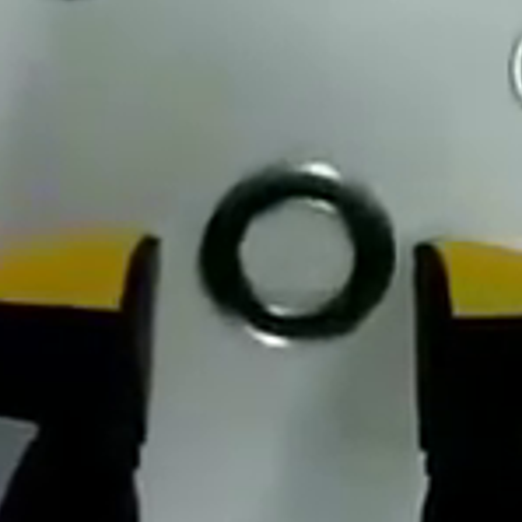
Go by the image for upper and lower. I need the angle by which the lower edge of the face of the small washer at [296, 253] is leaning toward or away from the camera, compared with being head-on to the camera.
12 deg away from the camera.
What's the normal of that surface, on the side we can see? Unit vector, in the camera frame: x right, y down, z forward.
x=-0.02, y=0.22, z=-0.98
